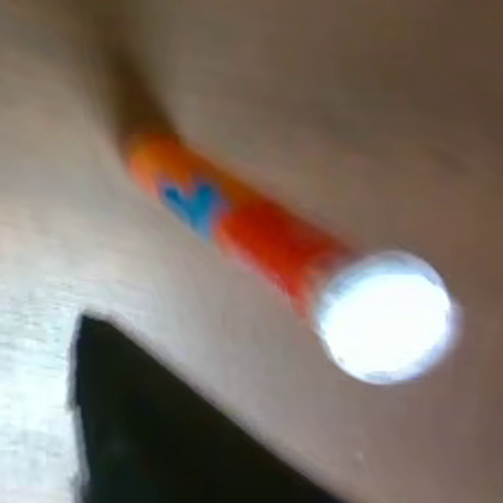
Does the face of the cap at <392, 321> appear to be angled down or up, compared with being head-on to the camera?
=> down
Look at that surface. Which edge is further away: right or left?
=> right
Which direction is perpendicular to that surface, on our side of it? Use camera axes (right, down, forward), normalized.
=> x=0.47, y=0.43, z=-0.77
